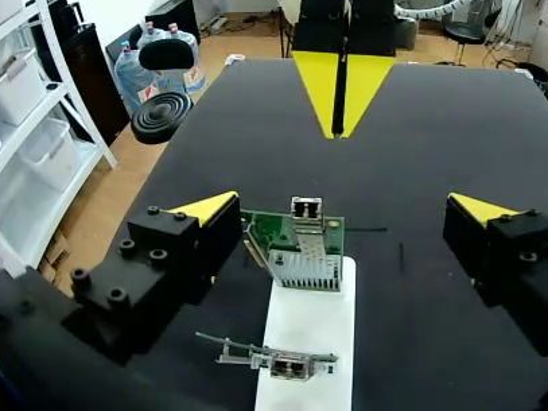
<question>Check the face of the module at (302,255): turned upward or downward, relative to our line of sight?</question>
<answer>down</answer>
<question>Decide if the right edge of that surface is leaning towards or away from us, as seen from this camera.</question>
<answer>towards</answer>
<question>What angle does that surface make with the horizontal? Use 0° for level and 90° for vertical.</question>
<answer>87 deg</answer>
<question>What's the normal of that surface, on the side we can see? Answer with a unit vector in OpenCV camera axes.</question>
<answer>x=-0.18, y=0.81, z=-0.55</answer>
